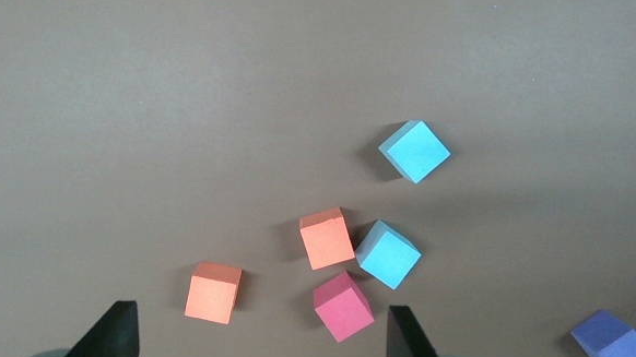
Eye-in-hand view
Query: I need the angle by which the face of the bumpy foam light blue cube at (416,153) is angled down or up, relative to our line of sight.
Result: 6 degrees down
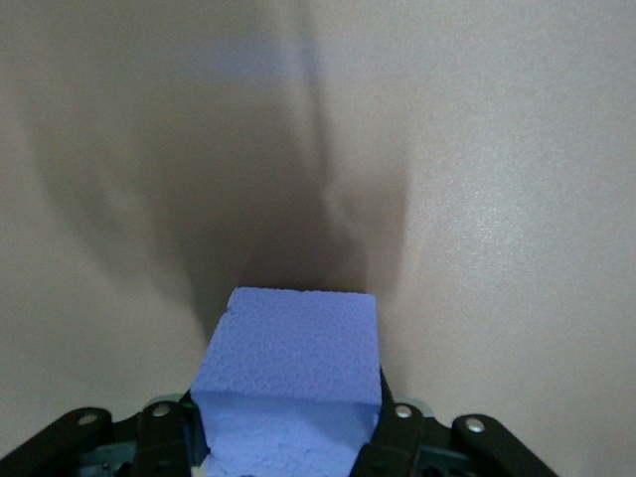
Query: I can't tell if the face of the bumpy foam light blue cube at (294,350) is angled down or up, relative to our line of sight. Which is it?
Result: Up
